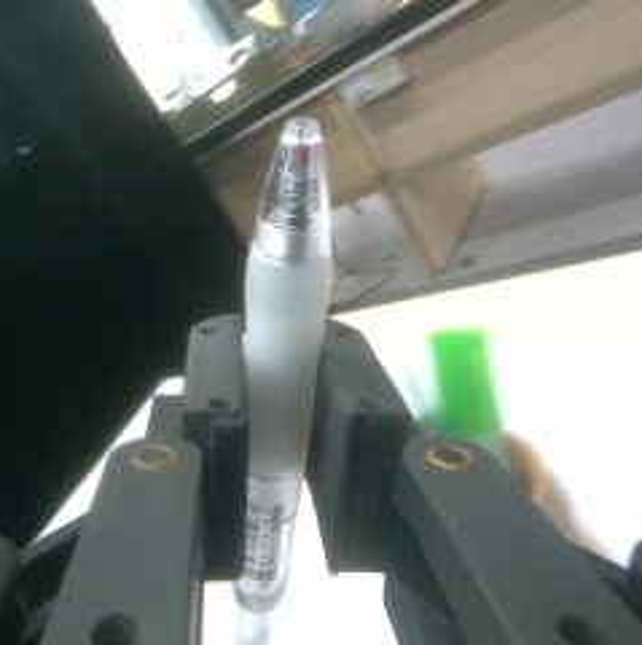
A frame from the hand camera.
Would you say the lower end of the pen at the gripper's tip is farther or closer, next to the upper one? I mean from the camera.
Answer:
Farther.
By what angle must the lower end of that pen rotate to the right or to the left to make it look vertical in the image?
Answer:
Turn it 4° right.
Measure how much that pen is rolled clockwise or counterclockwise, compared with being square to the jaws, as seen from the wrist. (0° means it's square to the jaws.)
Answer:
1° CW.
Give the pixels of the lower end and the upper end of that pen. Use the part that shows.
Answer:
<260, 644> and <300, 119>
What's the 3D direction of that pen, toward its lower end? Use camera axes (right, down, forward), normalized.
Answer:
(-0.09, 0.93, 0.37)
